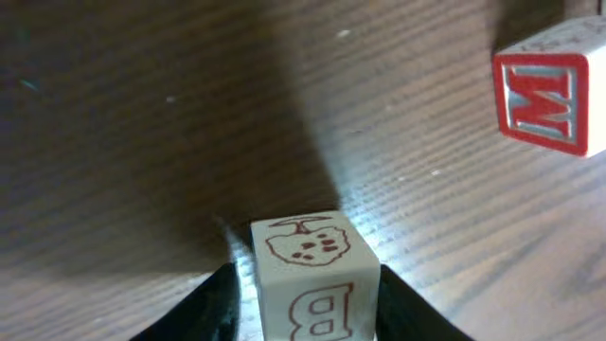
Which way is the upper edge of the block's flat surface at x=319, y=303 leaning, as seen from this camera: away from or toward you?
Toward me
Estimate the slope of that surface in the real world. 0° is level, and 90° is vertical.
4°
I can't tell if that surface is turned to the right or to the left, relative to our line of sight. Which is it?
To the right
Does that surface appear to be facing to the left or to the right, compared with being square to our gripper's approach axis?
To the right
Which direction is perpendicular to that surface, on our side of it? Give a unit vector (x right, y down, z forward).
x=0.21, y=0.28, z=-0.94
